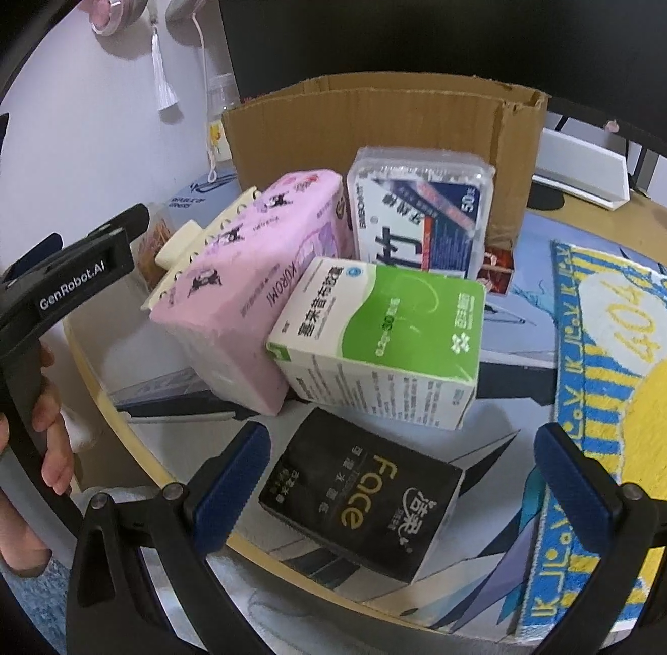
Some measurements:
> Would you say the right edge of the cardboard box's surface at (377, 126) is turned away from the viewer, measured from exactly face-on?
nope
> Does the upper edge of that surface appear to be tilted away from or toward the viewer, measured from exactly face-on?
toward the viewer
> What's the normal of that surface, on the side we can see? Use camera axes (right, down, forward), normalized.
(-0.44, 0.79, -0.43)
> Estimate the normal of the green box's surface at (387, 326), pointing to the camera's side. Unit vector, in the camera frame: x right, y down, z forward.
(-0.19, -0.58, -0.79)
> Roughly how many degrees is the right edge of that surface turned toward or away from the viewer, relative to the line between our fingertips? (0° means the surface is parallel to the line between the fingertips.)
toward the viewer by 1 degree
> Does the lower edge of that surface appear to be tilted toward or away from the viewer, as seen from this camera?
toward the viewer
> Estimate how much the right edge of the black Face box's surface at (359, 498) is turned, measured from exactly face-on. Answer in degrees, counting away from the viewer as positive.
-7
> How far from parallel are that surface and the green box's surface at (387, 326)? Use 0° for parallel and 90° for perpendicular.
3 degrees
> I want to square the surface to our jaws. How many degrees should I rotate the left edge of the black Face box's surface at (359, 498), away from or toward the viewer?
0 degrees
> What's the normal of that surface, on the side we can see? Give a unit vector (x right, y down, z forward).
(-0.17, -0.62, -0.76)
